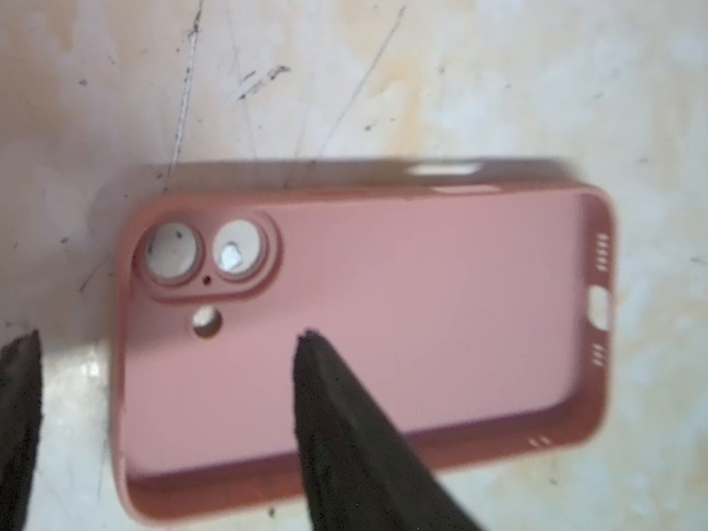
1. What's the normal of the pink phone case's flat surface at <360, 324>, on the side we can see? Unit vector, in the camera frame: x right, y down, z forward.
(0.53, 0.31, -0.79)
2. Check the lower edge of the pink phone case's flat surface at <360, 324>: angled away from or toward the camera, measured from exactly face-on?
away
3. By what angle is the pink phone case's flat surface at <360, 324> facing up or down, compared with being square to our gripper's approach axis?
up by 25°
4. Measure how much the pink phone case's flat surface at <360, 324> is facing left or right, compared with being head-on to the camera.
right by 35°
